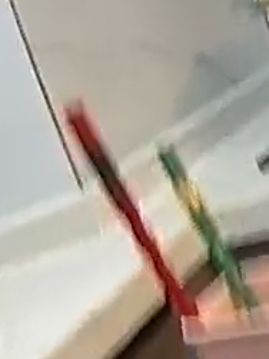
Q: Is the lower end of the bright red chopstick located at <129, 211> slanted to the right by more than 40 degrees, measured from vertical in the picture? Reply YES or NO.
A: NO
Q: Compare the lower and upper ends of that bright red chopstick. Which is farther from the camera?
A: the lower end
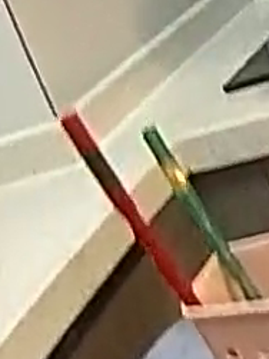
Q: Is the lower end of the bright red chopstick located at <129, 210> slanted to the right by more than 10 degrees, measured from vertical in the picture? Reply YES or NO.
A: YES
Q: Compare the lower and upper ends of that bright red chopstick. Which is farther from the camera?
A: the lower end
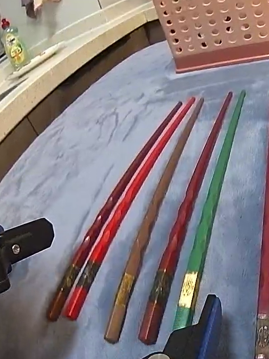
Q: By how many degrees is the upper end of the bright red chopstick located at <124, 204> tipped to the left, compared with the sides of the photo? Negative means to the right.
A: -29
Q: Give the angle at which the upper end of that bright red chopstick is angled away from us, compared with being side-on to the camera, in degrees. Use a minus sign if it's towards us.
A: 37
